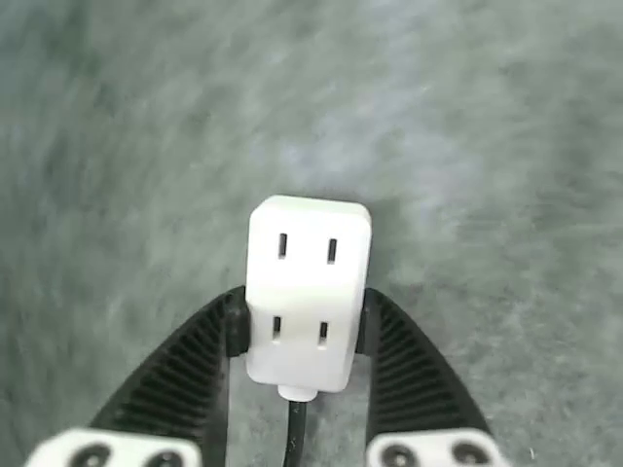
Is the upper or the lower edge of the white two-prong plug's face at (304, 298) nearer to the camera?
Upper.

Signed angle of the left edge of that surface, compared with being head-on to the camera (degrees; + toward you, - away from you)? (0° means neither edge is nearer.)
-7

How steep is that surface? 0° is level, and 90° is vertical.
5°.

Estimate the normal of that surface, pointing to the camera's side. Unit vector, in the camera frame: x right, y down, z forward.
[-0.10, 0.25, -0.96]

